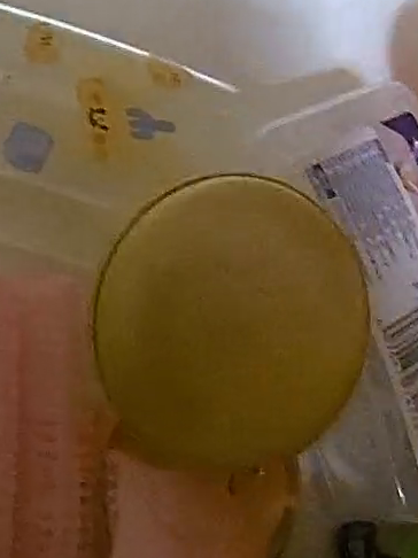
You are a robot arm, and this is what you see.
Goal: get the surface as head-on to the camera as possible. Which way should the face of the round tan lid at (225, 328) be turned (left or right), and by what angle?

Turn it 20 deg left

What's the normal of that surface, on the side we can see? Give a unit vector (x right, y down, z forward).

[0.31, -0.08, -0.95]

